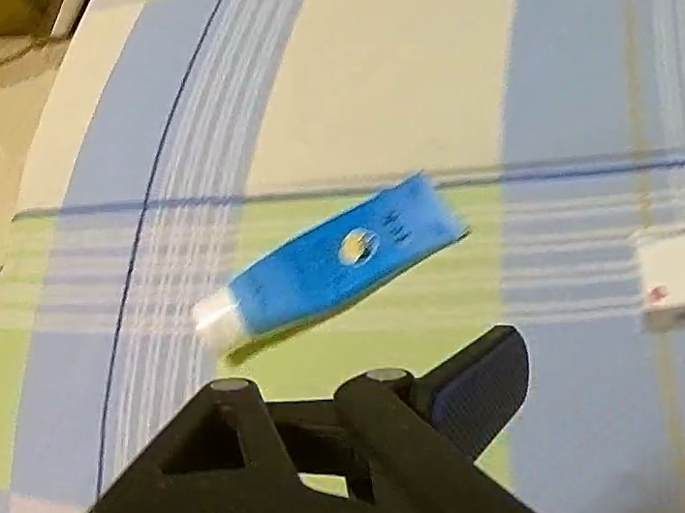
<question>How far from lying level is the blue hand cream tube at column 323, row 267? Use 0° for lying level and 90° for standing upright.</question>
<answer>14 deg.</answer>
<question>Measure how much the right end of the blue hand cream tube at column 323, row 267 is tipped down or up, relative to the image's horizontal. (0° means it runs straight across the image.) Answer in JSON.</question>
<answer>{"direction": "up", "degrees": 28}</answer>
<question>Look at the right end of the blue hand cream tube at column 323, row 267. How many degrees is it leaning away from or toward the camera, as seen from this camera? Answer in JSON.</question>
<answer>{"direction": "away", "degrees": 7}</answer>
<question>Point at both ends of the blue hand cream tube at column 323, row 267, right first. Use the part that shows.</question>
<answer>column 452, row 200 and column 199, row 336</answer>
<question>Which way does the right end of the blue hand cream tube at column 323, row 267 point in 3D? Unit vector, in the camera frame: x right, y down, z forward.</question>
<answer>x=0.88, y=-0.45, z=0.15</answer>
